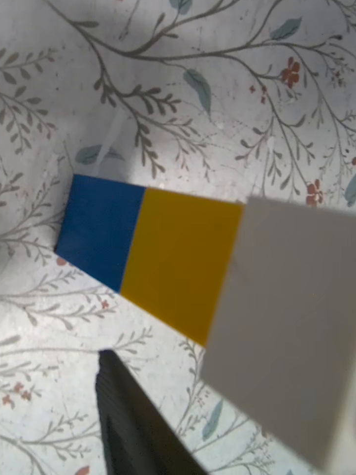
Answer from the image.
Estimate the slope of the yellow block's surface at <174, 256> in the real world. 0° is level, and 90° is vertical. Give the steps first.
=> Normal (right, down, forward): [-0.60, -0.09, -0.79]
Up: [0.75, 0.23, -0.62]
Result: 89°
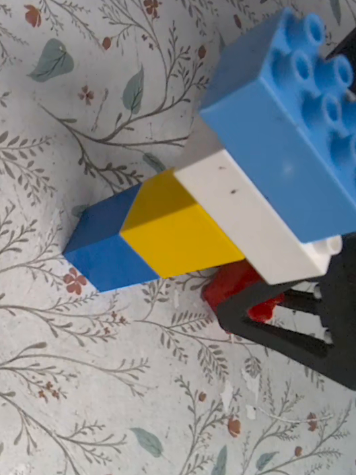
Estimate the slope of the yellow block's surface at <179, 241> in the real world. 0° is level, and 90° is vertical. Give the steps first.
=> Normal (right, down, forward): [-0.28, 0.71, -0.65]
Up: [0.78, -0.22, -0.59]
Result: 90°
